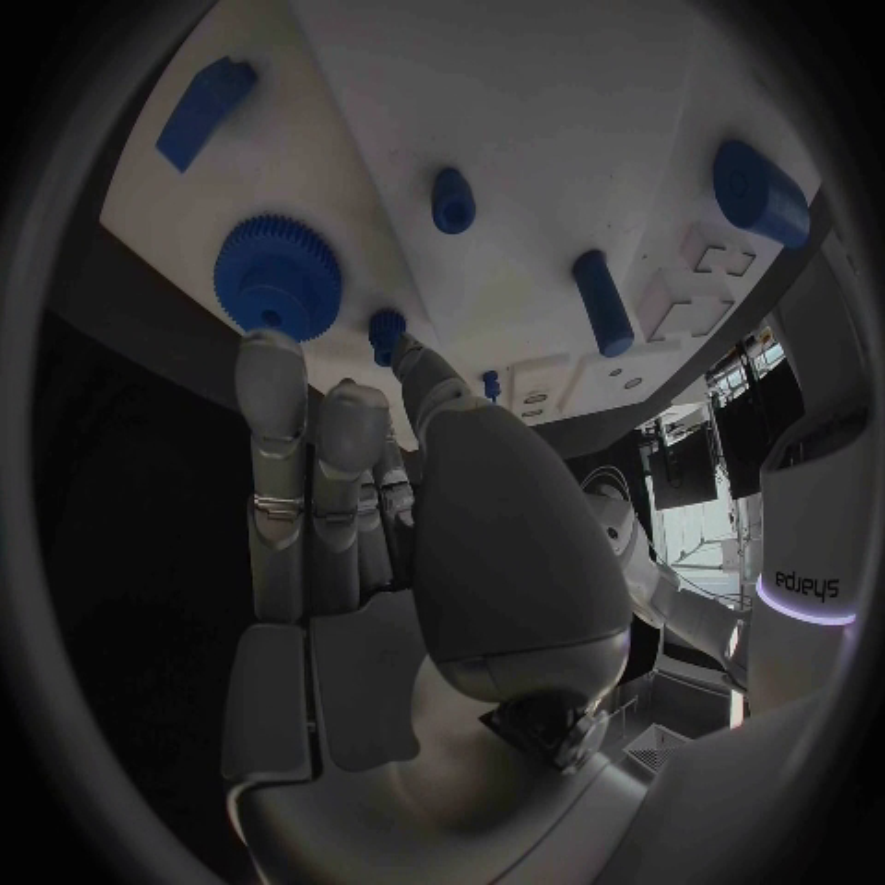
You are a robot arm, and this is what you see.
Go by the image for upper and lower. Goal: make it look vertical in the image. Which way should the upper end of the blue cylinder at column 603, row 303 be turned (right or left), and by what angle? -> Turn it right by 22 degrees.
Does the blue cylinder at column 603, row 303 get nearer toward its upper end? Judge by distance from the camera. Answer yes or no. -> No.
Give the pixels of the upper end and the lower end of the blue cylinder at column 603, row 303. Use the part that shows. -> column 582, row 256 and column 621, row 353
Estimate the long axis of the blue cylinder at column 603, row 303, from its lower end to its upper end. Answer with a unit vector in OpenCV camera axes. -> x=-0.15, y=-0.96, z=0.25
